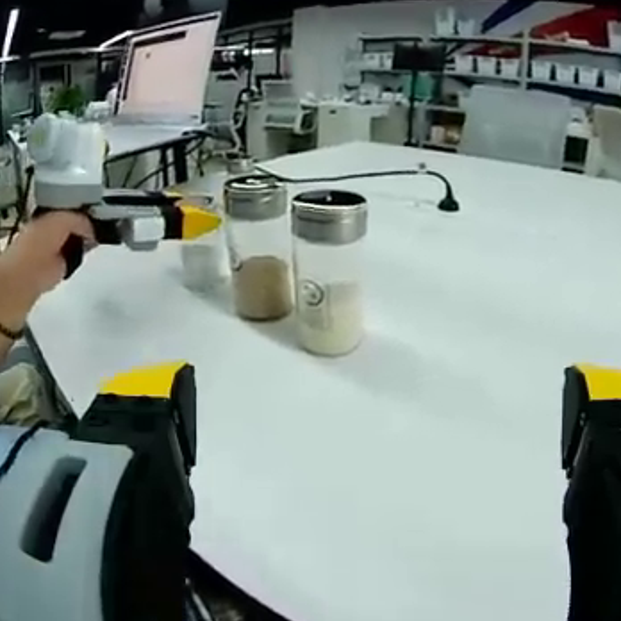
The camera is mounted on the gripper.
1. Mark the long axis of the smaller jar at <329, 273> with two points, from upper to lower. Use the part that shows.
<330, 190> and <331, 356>
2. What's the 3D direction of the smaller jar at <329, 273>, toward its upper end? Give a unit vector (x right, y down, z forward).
x=-0.03, y=-0.84, z=-0.54
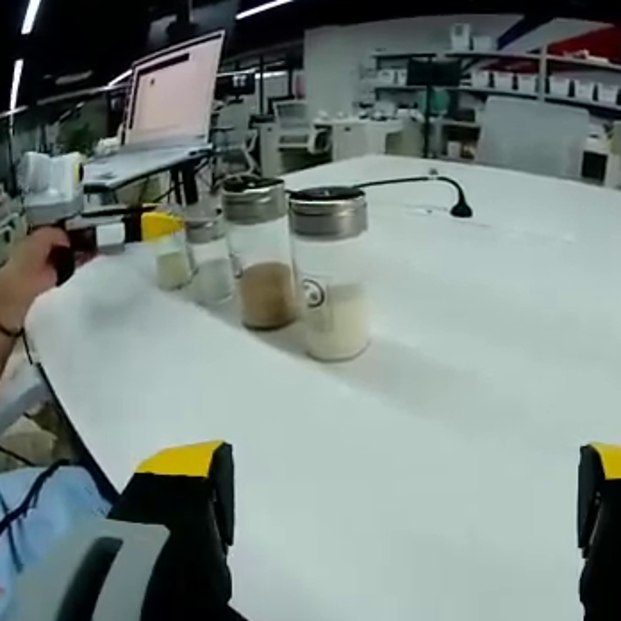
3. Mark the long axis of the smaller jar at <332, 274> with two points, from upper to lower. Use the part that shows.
<327, 187> and <340, 360>
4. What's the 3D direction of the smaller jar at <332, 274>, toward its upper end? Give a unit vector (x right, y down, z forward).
x=-0.11, y=-0.87, z=-0.48
